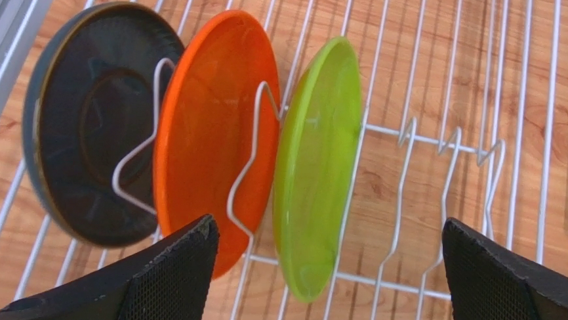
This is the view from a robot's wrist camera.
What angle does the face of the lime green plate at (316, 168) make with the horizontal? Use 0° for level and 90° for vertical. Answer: 68 deg
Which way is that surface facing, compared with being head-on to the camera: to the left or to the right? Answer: To the right
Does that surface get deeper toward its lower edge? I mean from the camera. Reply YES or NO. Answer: YES
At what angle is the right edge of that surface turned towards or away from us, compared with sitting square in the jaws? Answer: 72 deg away from us
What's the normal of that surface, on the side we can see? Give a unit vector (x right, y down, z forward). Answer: (0.91, 0.12, -0.40)
